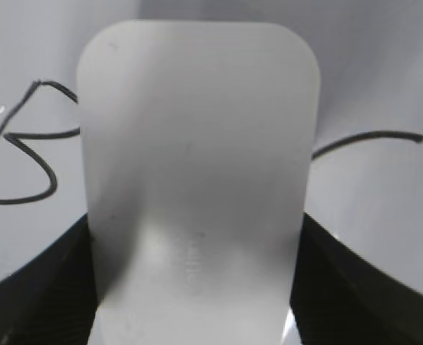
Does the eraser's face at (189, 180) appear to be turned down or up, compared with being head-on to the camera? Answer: Down.
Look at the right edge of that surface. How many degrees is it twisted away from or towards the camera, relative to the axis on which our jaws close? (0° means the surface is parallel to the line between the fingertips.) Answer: Towards by 2 degrees.
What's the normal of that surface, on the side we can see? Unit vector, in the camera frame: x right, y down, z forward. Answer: x=0.03, y=0.35, z=-0.94
